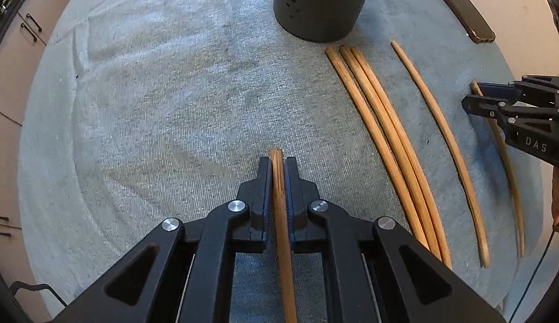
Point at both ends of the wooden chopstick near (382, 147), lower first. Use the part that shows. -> (423, 251) and (327, 47)
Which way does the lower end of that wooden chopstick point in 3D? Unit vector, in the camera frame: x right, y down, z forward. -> [0.37, 0.92, -0.13]
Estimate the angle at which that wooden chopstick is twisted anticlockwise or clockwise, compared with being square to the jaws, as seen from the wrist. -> 27 degrees anticlockwise
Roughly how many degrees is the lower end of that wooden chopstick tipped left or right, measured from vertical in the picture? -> 25 degrees right
